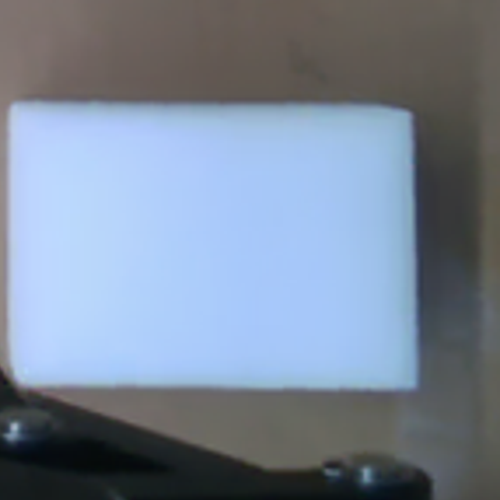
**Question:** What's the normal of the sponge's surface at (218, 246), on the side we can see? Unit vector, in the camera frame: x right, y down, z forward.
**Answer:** x=0.18, y=0.11, z=-0.98

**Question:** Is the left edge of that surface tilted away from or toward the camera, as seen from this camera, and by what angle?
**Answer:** Toward by 9 deg.

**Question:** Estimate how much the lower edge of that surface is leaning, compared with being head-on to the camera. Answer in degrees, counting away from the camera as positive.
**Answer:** 6

